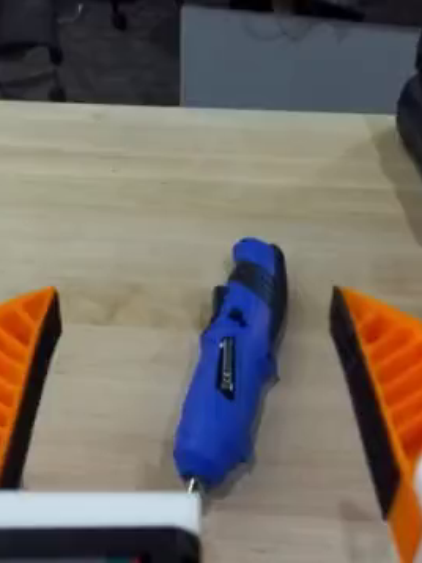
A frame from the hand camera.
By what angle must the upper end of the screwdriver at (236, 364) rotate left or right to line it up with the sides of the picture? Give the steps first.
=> Ends: upper (271, 243); lower (198, 493)
Result: Turn it left by 16°.
